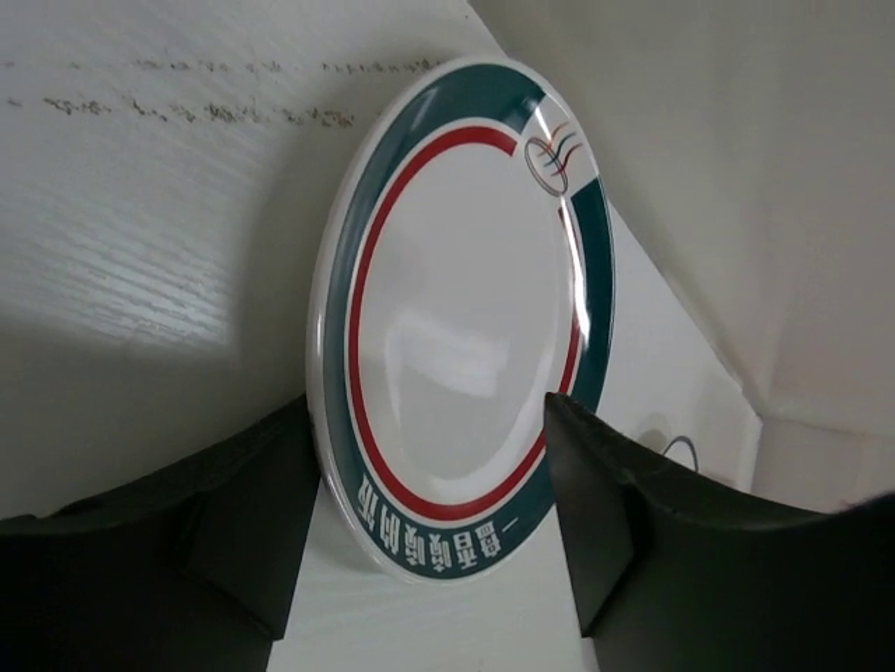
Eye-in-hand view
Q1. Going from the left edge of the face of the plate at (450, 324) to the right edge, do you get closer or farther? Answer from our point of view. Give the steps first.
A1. Normal (right, down, forward): [0.78, 0.12, -0.61]
Result: farther

